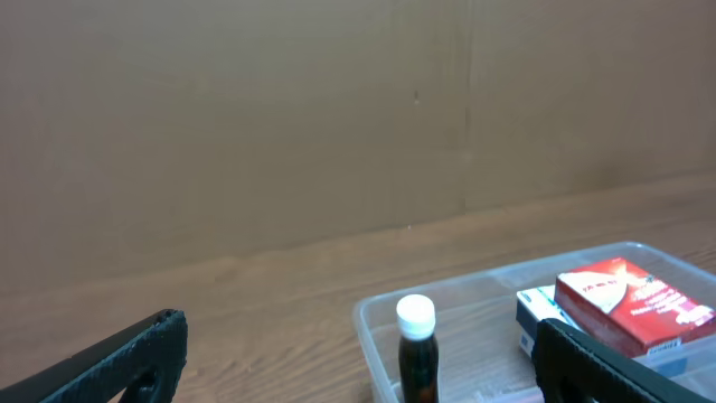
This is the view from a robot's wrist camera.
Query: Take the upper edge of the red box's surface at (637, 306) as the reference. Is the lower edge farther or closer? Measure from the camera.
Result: Closer.
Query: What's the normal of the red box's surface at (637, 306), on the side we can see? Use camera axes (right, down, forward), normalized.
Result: (-0.14, -0.89, -0.44)
